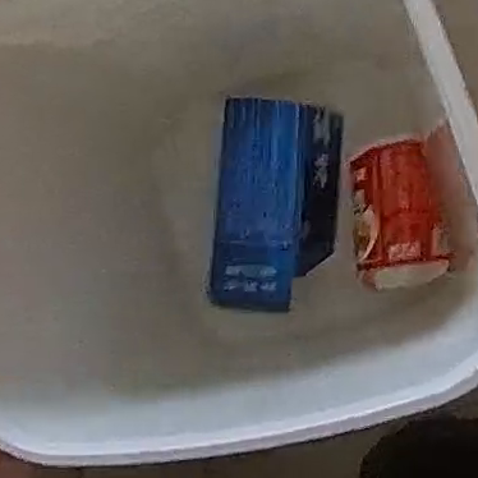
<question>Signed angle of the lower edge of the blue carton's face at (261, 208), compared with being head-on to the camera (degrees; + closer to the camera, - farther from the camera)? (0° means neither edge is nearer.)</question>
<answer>2</answer>
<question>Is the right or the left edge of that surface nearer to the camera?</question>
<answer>the right edge</answer>
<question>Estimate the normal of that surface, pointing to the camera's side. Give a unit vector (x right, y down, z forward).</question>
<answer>(-0.24, 0.01, -0.97)</answer>
